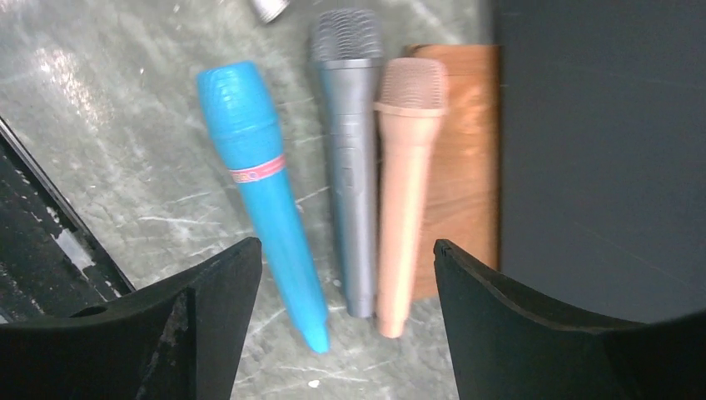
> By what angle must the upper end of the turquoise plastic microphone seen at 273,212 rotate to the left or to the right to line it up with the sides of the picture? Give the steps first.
Ends: upper 222,66; lower 323,352
Result: Turn it to the right by 19 degrees
